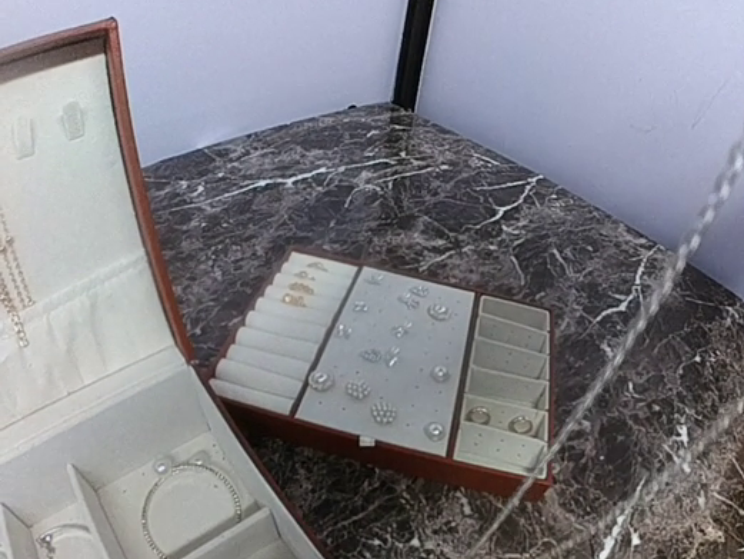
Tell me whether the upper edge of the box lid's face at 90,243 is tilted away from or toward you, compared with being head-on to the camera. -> toward me
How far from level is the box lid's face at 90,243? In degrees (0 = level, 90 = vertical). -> 74 degrees
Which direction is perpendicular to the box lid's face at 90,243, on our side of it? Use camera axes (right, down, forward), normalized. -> [0.56, 0.31, -0.77]
